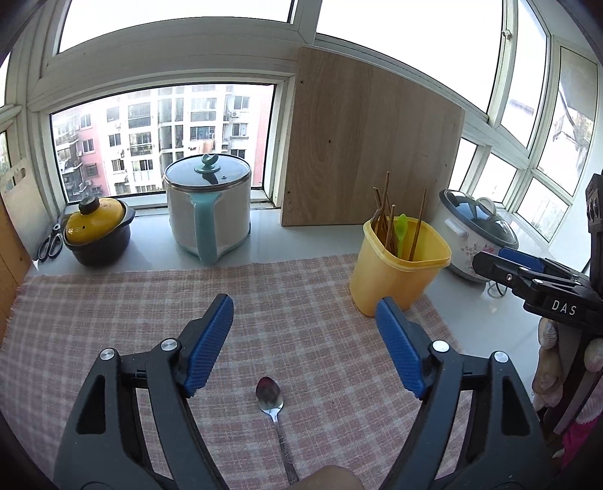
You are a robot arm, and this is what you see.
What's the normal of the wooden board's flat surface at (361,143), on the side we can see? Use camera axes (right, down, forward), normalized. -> (0.29, 0.52, -0.80)
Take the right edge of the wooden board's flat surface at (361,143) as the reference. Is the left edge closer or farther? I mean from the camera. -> Closer
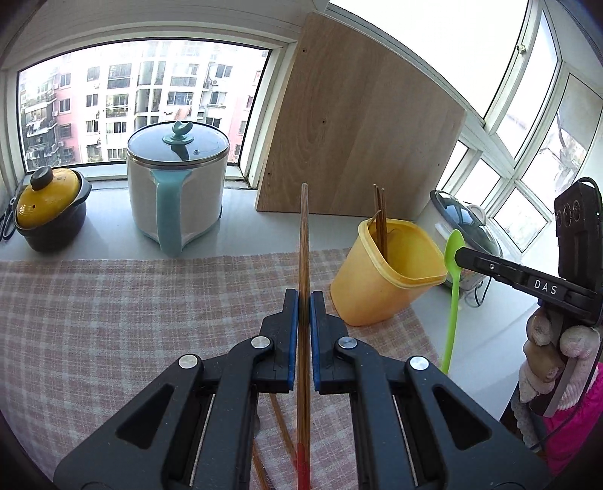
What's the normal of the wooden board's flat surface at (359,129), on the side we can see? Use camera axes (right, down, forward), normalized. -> (0.36, 0.63, -0.69)
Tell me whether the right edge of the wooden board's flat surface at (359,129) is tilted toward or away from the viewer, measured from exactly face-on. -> Away from the viewer
